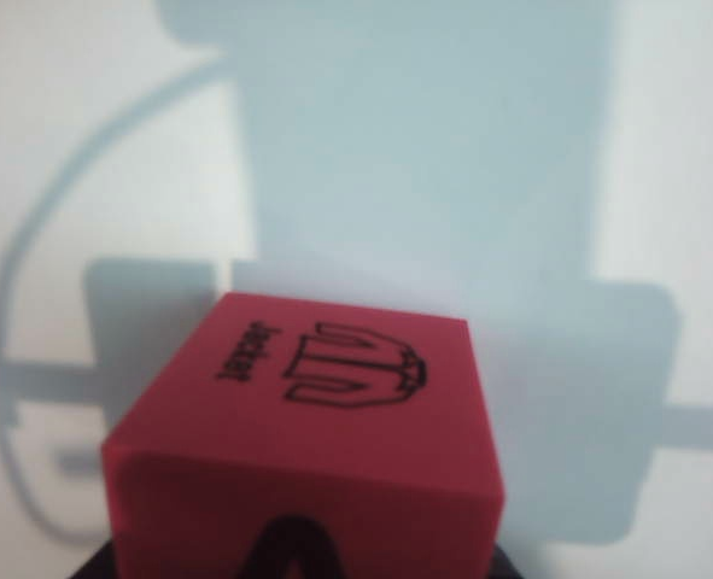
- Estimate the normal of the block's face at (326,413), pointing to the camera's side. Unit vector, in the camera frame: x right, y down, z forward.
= (0.10, -0.92, -0.39)
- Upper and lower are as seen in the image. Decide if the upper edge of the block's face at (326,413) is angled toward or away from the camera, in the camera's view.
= Away from the camera.
